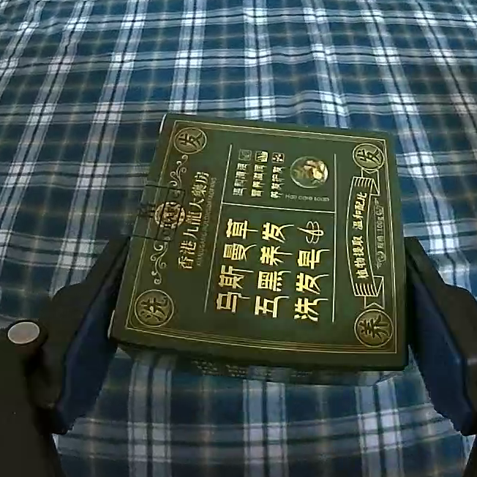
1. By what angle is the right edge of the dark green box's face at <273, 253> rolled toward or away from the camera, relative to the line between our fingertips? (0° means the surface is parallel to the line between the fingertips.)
away by 2 deg
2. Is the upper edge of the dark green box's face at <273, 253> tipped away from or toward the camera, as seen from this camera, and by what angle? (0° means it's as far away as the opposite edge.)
away by 23 deg
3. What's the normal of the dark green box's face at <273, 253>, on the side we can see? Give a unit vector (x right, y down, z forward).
(0.00, -0.42, -0.91)
